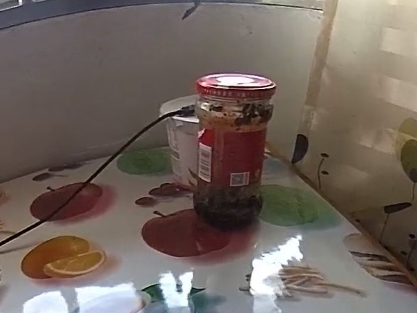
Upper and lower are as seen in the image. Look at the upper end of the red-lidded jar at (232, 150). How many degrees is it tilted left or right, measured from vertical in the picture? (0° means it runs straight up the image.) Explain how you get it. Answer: Ends: upper (238, 73); lower (229, 229)
Result: right by 3 degrees
